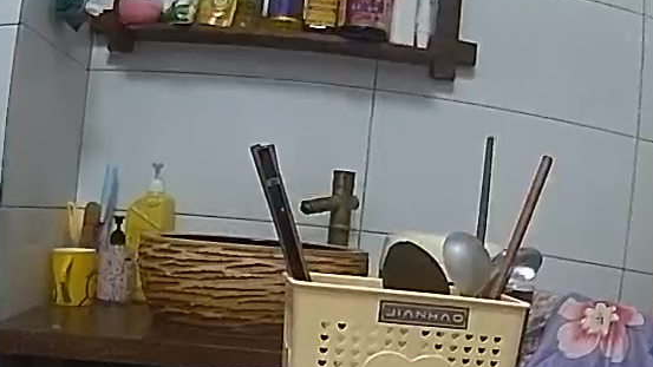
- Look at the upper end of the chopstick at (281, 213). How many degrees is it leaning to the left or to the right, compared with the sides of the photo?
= To the left by 16 deg
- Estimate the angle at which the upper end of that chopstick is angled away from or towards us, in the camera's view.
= 0 deg
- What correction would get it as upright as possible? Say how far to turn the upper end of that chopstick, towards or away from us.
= 0 deg
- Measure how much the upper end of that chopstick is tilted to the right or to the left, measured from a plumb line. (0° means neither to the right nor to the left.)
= To the left by 21 deg
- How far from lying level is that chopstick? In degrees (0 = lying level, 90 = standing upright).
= 69 deg
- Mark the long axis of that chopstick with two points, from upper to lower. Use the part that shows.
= (260, 143) and (301, 283)
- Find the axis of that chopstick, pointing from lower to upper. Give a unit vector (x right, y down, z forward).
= x=-0.27, y=-0.96, z=0.02
